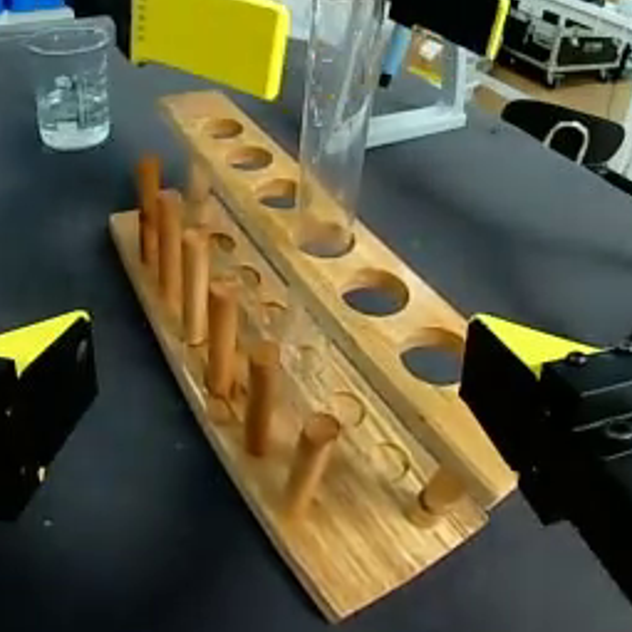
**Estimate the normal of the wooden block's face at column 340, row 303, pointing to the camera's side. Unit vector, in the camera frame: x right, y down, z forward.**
[0.10, -0.67, -0.73]

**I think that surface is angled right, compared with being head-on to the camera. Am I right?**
Yes

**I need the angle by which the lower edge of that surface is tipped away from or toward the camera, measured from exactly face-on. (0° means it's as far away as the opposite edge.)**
Toward the camera by 44°

